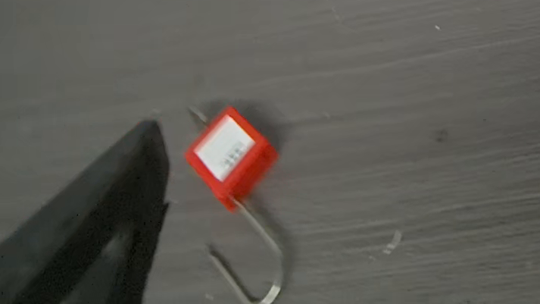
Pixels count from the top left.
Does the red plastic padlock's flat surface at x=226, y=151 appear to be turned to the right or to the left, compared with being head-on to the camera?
to the left
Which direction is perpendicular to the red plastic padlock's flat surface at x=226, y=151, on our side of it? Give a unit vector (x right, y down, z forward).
[-0.41, -0.43, -0.80]
